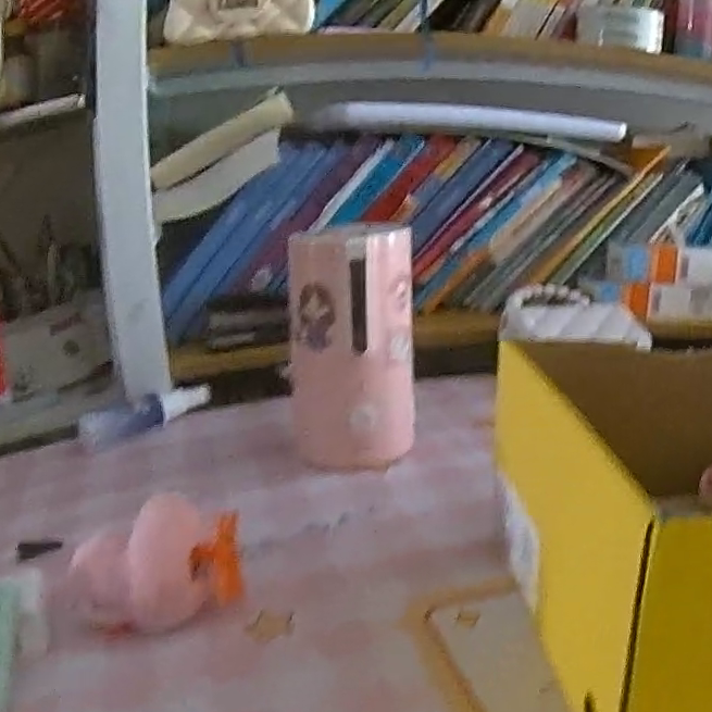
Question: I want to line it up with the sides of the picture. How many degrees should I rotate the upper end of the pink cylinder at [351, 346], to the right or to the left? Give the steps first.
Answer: Ends: upper [354, 225]; lower [351, 469]
Result: turn it 1 degree to the left

